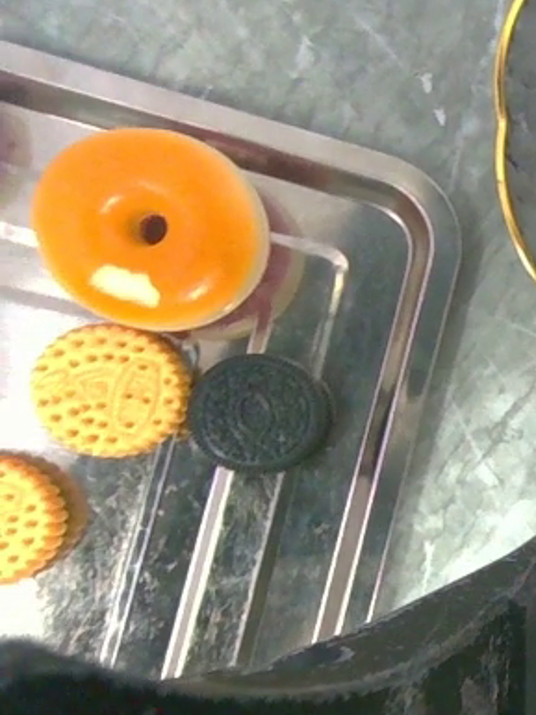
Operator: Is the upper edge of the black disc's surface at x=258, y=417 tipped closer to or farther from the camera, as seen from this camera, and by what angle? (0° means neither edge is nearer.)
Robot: 1° farther from the camera.
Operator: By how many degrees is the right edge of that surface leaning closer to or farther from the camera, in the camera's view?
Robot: 15° closer to the camera.
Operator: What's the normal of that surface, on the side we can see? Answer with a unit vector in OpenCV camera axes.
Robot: (-0.26, -0.09, -0.96)
